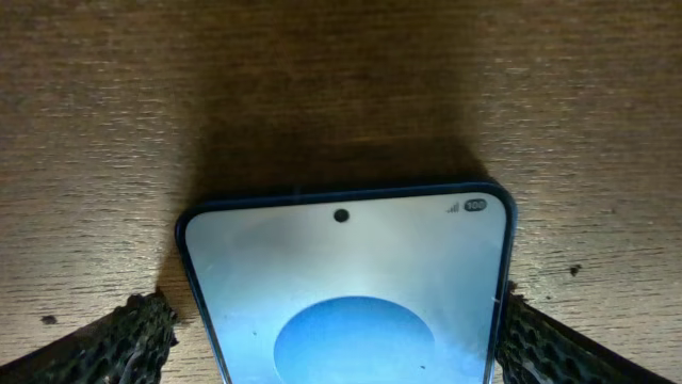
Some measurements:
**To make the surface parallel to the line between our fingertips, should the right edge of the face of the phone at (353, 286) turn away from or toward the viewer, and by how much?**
0°.

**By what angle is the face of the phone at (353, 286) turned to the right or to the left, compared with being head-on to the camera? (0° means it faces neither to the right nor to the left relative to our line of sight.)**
To the right by 2°.

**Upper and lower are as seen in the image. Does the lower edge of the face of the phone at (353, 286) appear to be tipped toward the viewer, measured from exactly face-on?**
No.

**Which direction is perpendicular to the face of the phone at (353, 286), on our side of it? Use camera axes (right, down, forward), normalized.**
x=0.00, y=0.41, z=-0.91

